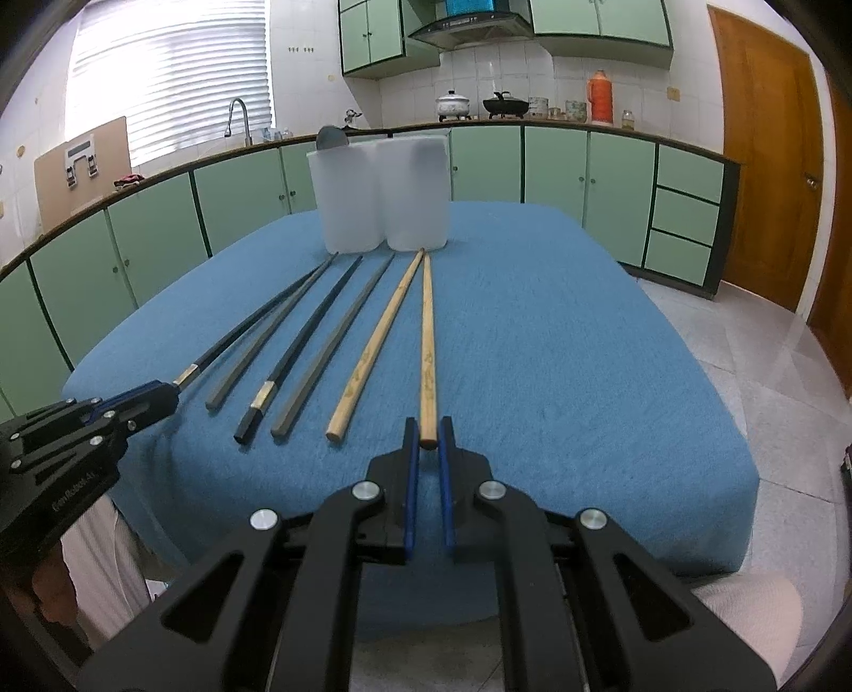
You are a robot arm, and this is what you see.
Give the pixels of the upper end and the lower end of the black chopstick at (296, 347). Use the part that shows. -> (362, 255) and (238, 442)
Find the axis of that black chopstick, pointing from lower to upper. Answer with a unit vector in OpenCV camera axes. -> [0.08, -0.56, 0.82]
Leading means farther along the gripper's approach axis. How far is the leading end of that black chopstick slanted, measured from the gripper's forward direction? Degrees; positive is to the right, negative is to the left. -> 5
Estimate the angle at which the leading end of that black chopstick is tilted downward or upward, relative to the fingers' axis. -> up by 20°
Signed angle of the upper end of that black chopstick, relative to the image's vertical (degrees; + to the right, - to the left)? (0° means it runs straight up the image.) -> 33
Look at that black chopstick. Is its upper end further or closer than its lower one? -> further
